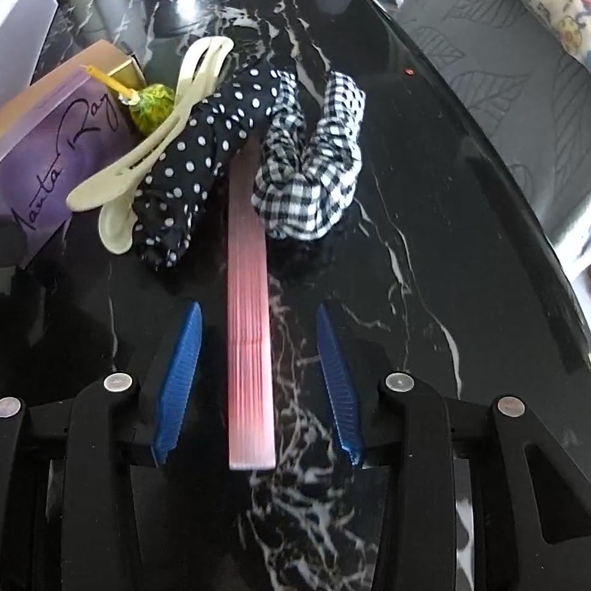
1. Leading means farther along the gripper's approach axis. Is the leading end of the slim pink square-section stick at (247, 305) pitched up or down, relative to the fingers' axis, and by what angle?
up by 44°
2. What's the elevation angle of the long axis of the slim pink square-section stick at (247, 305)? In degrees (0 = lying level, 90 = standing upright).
4°
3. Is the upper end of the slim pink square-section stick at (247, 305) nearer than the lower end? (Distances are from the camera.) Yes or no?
no
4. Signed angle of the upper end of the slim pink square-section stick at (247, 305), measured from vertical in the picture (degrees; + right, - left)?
-2
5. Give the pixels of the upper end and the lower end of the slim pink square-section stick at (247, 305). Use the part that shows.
(241, 139) and (255, 469)
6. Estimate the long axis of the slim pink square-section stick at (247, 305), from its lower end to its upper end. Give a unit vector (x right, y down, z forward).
[-0.09, -0.95, 0.30]
